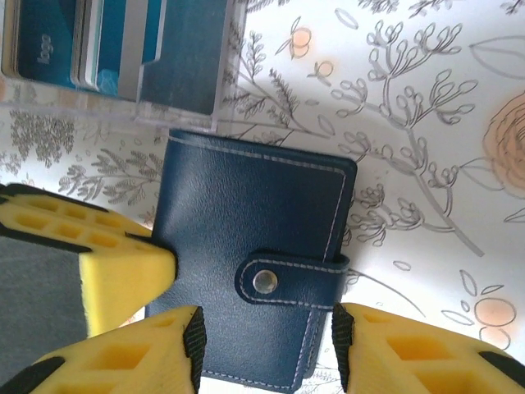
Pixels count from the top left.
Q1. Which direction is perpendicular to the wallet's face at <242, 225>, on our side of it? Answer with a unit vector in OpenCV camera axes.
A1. x=-0.07, y=0.20, z=-0.98

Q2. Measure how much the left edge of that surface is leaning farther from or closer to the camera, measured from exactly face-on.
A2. 8° farther from the camera.

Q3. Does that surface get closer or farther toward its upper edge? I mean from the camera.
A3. Closer.

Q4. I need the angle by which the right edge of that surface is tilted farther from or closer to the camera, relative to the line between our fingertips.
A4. 4° closer to the camera.

